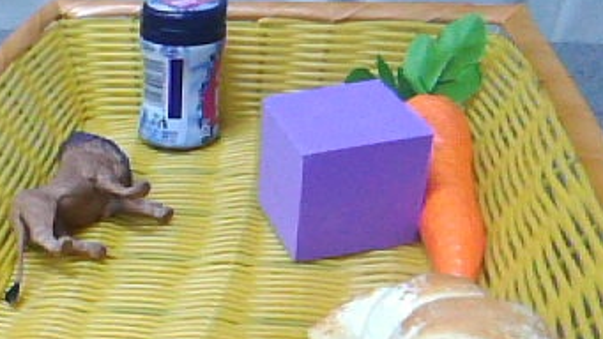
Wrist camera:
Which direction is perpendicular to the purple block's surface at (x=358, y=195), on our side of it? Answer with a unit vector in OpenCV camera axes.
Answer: [0.33, 0.50, -0.80]
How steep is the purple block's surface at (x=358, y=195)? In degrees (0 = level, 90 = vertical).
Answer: 88 deg.
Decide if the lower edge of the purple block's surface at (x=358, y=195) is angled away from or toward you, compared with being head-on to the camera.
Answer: Away from me.
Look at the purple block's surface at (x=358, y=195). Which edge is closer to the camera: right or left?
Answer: The left edge.
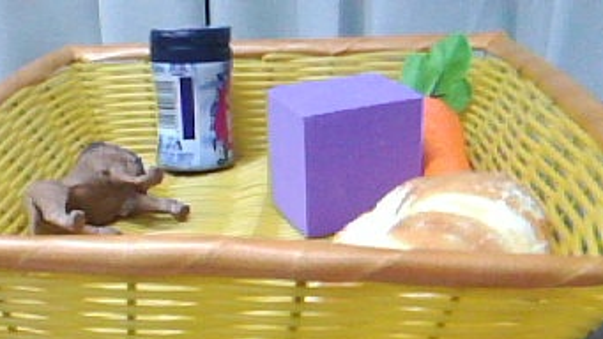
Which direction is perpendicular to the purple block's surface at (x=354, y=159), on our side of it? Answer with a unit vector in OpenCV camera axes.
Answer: [0.34, 0.29, -0.89]
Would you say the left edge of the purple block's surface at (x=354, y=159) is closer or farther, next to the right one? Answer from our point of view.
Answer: Closer.
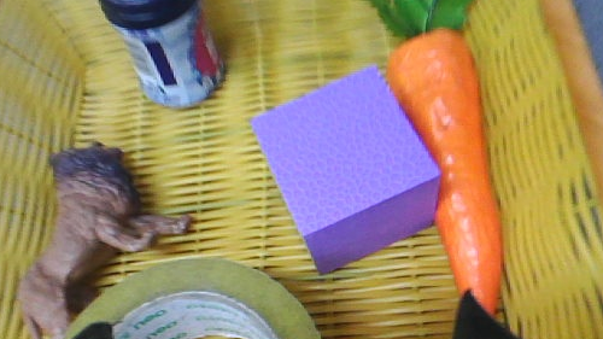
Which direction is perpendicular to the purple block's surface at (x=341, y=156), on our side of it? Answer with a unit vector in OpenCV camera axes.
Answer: [-0.14, -0.44, -0.89]
